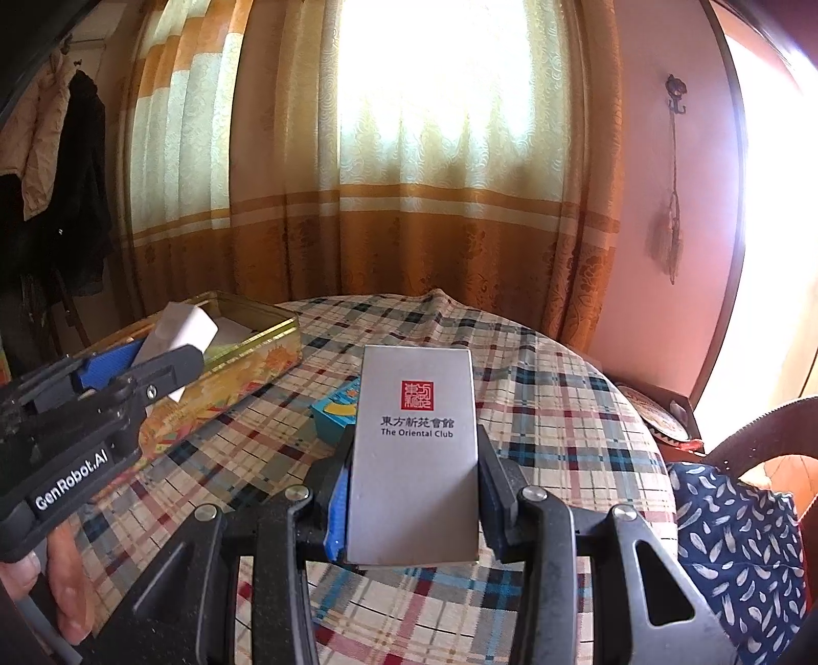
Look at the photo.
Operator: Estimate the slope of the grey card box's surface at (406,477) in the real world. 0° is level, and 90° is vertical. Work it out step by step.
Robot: Normal (right, down, forward): (0.00, -0.54, -0.84)
Up: (-0.02, -0.91, -0.41)
Result: 33 degrees.
